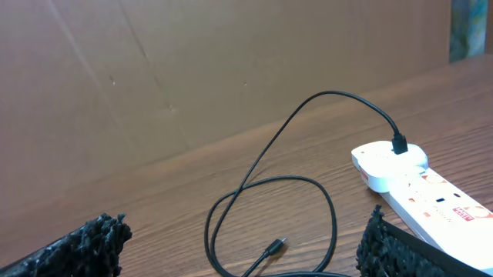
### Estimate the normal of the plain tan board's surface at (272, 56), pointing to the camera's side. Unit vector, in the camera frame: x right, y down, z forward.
(0.03, 0.42, -0.91)

